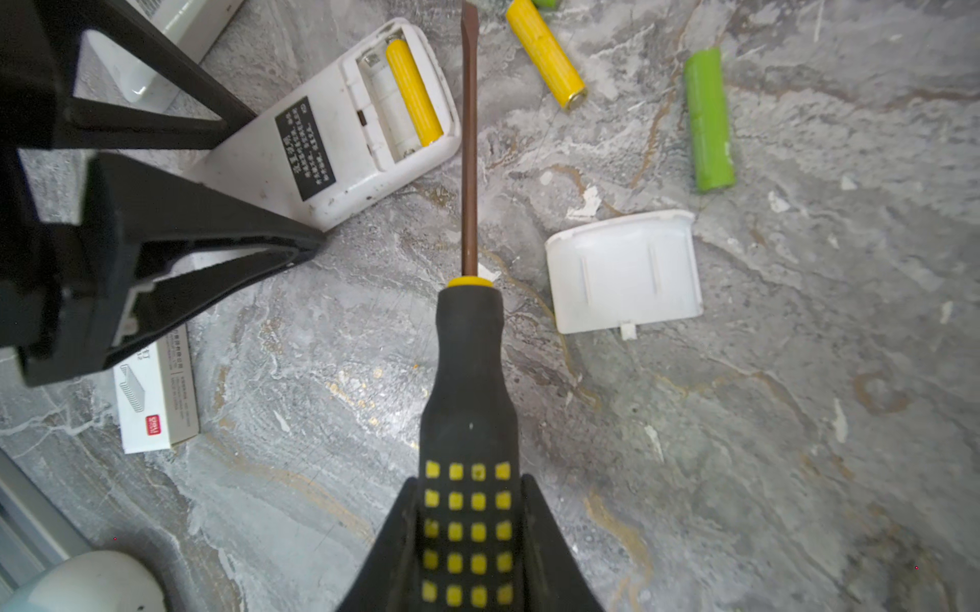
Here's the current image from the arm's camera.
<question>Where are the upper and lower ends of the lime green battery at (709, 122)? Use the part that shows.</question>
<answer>(703, 49) and (714, 189)</answer>
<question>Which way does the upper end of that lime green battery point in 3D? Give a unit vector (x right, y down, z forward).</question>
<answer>(-0.06, -1.00, 0.02)</answer>
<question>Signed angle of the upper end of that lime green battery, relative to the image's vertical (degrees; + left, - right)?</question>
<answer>5</answer>
